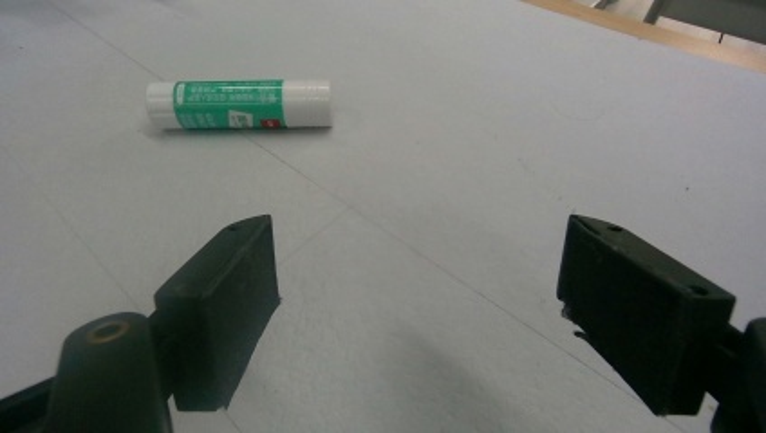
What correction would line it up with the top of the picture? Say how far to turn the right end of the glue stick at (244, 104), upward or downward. 0°.
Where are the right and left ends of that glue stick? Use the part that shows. (330, 104) and (146, 105)
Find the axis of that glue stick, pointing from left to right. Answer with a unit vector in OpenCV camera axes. (1.00, -0.03, 0.08)
